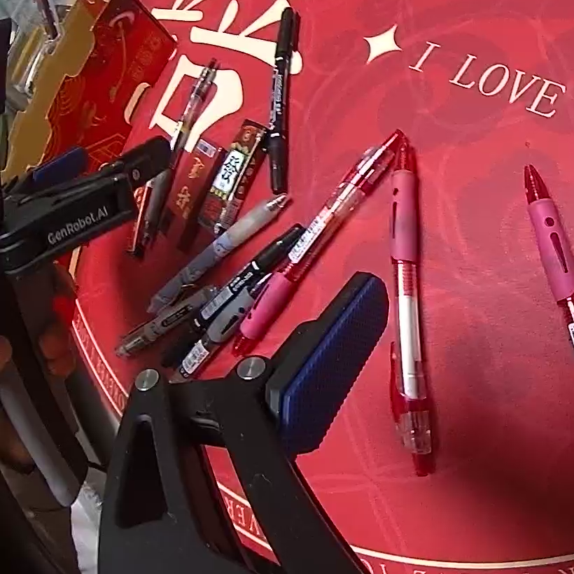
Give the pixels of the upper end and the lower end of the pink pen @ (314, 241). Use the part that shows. (401, 132) and (236, 355)
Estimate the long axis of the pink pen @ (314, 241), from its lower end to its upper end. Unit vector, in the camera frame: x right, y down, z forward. x=0.58, y=-0.76, z=-0.30
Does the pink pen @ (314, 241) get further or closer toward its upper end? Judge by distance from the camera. closer
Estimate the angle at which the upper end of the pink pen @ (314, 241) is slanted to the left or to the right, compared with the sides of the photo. 36 degrees to the right
